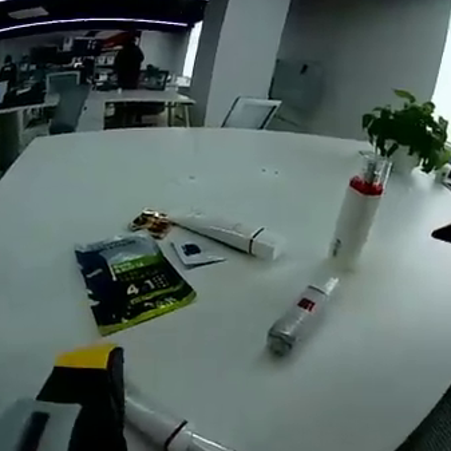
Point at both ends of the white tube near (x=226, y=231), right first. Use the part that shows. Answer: (x=282, y=249) and (x=170, y=213)
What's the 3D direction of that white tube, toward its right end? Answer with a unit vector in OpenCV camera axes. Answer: [0.82, 0.26, -0.50]
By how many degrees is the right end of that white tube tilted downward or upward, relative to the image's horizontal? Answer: downward by 18 degrees
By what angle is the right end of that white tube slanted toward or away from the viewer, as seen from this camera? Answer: toward the viewer by 31 degrees
